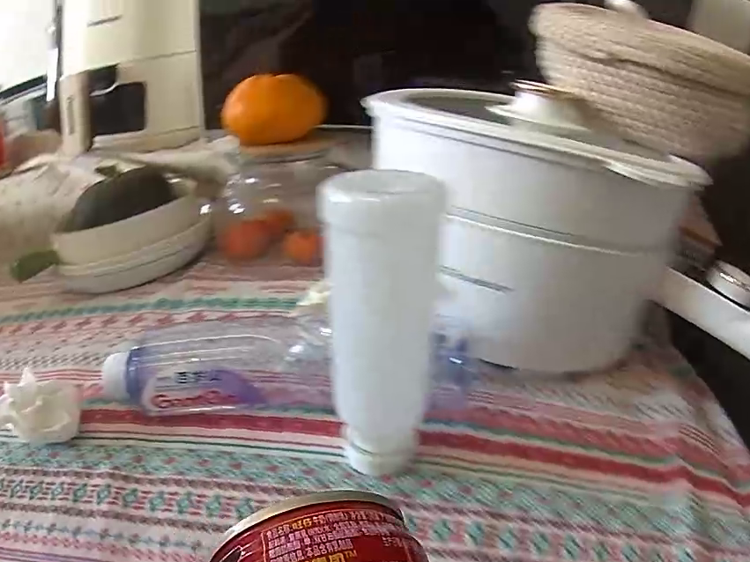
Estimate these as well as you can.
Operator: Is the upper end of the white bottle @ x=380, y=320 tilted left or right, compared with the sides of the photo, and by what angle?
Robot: 0 degrees
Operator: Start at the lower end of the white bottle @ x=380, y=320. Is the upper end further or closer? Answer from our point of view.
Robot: closer
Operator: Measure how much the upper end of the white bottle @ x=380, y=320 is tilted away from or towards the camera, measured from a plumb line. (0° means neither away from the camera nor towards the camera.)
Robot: towards the camera by 2 degrees
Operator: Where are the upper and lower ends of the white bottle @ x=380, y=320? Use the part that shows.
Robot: x=381, y=169 and x=379, y=475
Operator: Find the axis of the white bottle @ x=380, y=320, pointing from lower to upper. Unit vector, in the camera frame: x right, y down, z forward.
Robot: x=0.00, y=-0.87, z=-0.49
